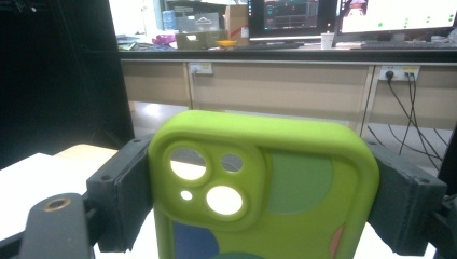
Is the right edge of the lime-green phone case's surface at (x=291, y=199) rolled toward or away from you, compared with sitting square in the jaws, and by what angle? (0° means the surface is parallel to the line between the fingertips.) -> Toward by 7 degrees.
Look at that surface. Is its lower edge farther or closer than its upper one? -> Farther.
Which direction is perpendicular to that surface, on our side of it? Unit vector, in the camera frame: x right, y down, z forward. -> (-0.12, 0.29, -0.95)
